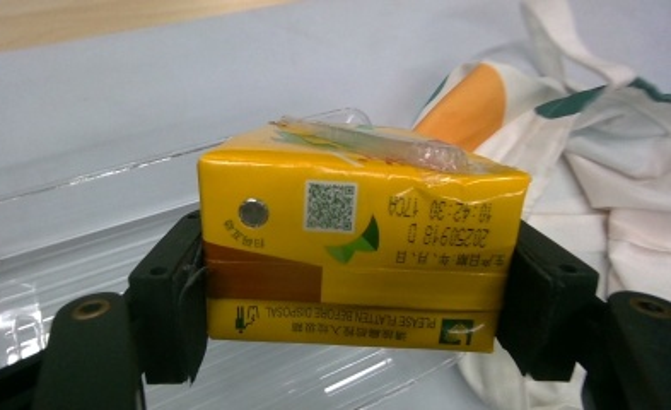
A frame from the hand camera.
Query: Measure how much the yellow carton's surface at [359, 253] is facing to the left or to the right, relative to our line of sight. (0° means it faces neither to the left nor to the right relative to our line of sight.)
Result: 5° to the right.
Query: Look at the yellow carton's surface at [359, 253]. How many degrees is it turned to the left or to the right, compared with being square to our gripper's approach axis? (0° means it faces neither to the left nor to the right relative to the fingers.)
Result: 2° to the left.
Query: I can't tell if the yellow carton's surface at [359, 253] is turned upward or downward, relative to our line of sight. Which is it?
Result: Downward.
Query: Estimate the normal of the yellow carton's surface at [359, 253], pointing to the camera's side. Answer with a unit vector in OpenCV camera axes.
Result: (0.03, 0.29, -0.96)
